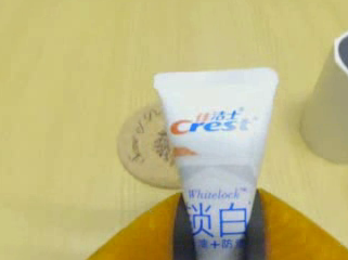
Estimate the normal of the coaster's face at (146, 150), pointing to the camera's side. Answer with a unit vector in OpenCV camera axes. (-0.02, -0.55, -0.83)
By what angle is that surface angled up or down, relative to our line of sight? up by 30 deg
